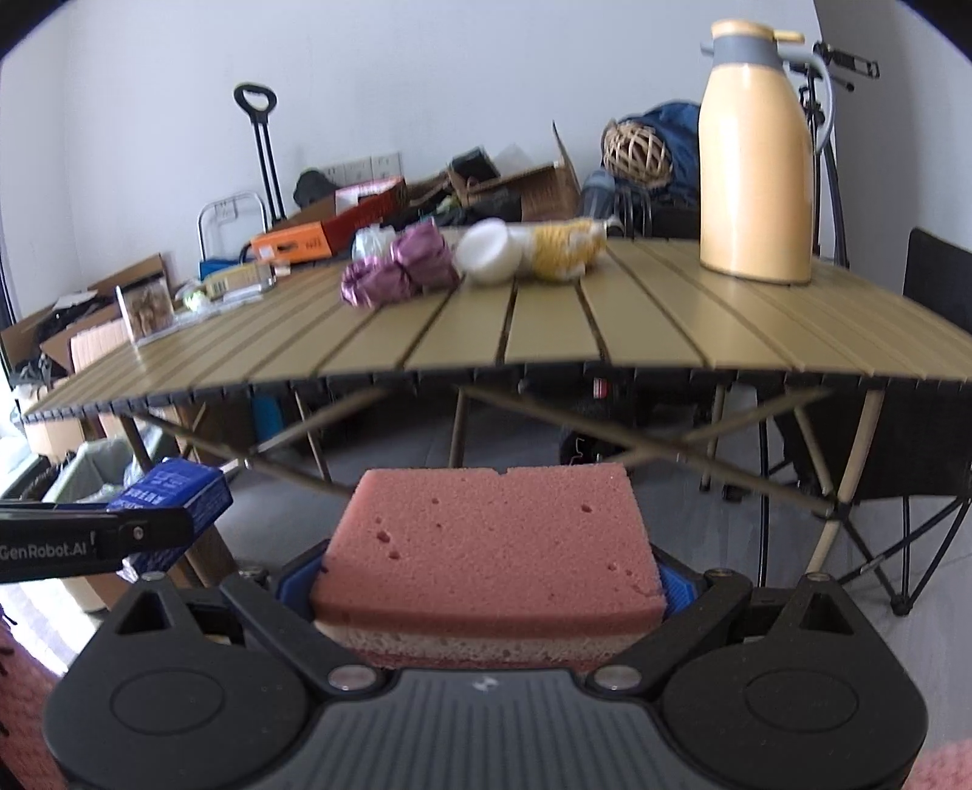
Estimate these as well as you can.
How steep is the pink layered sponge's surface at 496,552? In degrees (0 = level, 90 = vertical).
4°.
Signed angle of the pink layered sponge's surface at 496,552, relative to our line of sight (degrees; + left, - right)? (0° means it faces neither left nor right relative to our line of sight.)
3
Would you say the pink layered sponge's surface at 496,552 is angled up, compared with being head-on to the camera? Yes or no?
Yes.
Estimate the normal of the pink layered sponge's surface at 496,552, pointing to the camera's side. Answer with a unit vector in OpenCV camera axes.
x=-0.05, y=-0.91, z=-0.41
